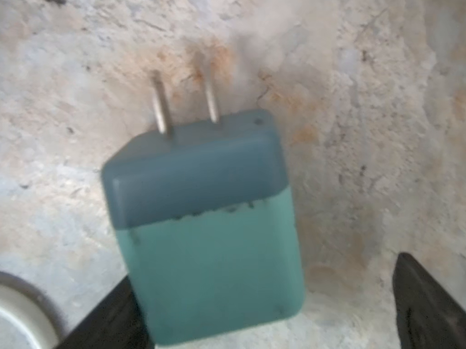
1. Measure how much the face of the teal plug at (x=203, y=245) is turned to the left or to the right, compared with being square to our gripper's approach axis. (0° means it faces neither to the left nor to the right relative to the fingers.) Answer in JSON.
{"direction": "right", "degrees": 4}
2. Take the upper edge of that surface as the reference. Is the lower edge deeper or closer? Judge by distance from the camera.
deeper
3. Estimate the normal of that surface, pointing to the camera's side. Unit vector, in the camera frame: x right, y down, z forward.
(-0.04, 0.39, -0.92)
